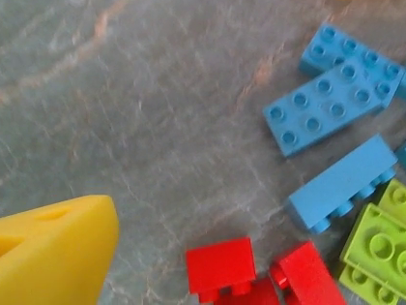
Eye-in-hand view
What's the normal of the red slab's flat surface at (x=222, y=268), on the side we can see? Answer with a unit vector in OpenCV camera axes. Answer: (-0.07, -0.24, -0.97)
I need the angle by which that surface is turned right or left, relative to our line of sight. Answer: 1° left
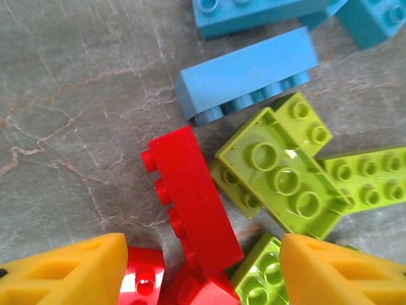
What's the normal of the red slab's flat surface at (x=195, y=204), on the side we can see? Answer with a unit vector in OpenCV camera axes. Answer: (0.17, 0.02, -0.98)
